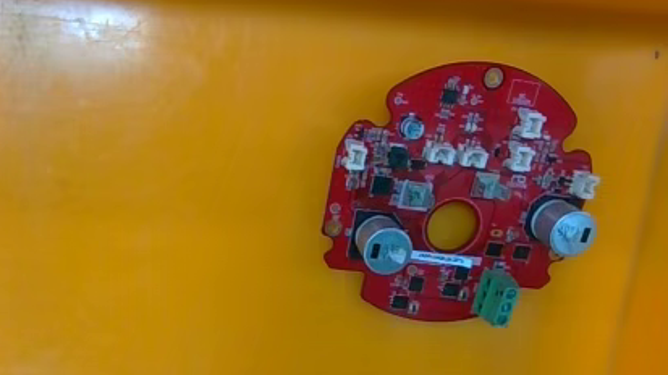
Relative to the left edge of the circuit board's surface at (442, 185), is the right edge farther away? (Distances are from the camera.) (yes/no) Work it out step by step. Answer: Normal (right, down, forward): (0.18, 0.26, -0.95)
Result: Yes.
